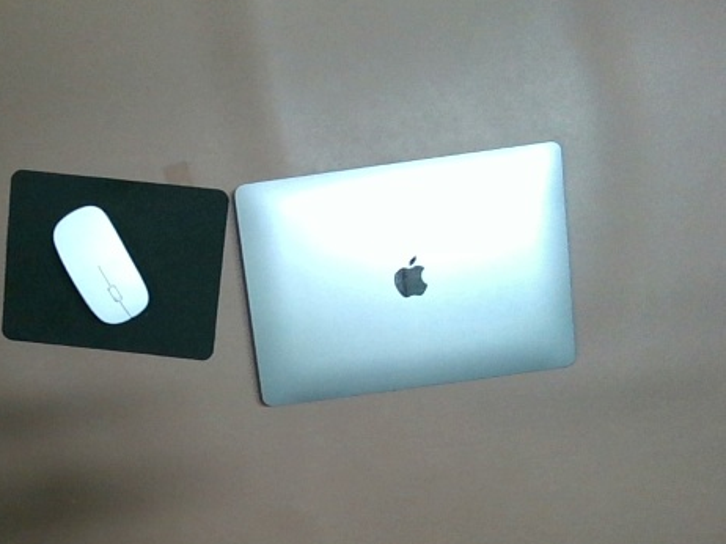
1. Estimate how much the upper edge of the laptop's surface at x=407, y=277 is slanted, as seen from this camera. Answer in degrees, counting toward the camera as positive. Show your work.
Normal (right, down, forward): [0.20, 0.00, -0.98]
Result: 1
